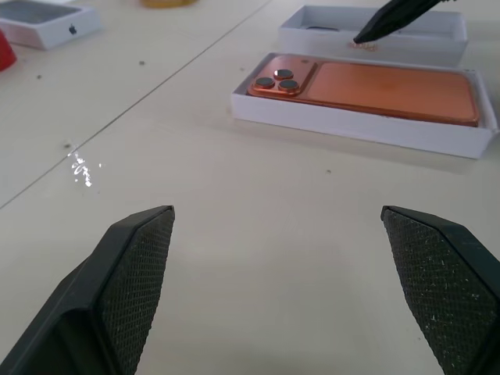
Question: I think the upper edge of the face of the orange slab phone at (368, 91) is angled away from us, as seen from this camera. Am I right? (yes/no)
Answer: Yes

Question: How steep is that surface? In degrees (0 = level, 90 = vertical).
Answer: 0°

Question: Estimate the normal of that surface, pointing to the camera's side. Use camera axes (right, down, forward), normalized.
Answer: (-0.05, -0.72, -0.70)

